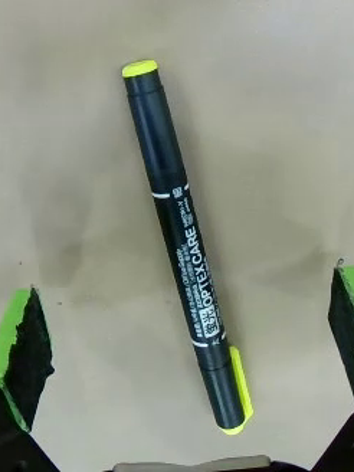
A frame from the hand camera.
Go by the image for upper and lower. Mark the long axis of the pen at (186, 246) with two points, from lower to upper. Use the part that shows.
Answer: (235, 433) and (136, 61)
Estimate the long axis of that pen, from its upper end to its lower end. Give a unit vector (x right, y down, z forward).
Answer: x=0.23, y=0.86, z=0.45
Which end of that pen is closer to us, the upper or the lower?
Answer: the upper end
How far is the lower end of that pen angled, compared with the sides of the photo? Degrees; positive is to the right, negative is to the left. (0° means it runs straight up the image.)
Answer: 15
